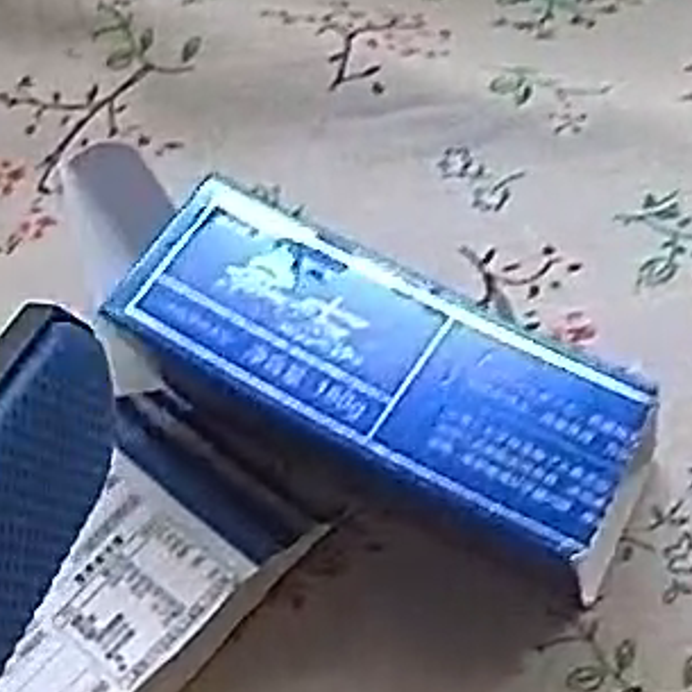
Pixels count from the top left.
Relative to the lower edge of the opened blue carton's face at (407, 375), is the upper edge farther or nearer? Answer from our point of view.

farther

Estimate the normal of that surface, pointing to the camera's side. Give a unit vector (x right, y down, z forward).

(-0.14, -0.52, -0.84)

